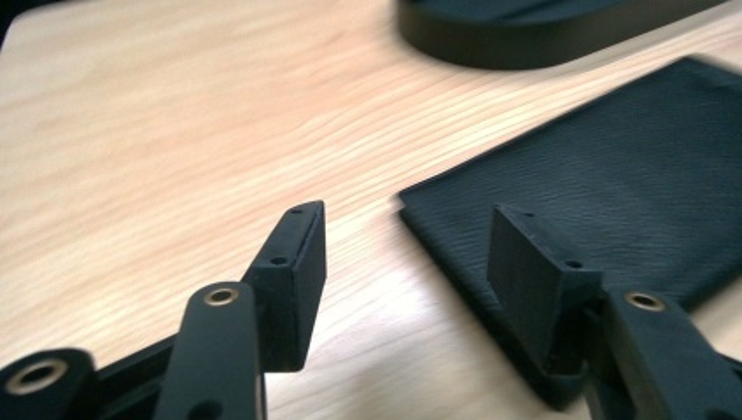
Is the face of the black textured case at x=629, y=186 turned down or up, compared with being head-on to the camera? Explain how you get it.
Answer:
Normal (right, down, forward): (-0.12, -0.61, -0.78)
Result: Up
